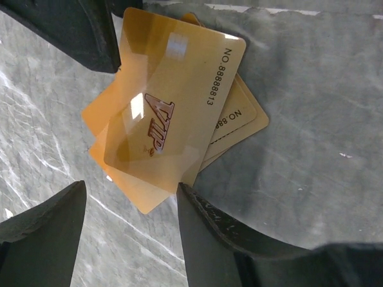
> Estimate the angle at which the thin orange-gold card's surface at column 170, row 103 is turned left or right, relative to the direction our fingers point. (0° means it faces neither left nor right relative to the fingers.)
Left by 29°.
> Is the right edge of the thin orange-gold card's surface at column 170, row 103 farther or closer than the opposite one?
Closer.
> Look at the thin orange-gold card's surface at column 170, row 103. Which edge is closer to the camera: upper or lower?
Upper.
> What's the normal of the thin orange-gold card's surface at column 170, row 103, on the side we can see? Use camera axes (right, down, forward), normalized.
x=-0.31, y=0.34, z=-0.89
